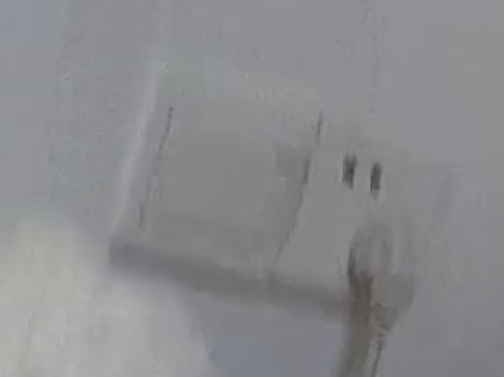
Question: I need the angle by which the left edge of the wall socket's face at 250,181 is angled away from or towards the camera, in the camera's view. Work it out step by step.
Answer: Normal (right, down, forward): (0.46, 0.32, -0.83)
Result: towards by 29 degrees

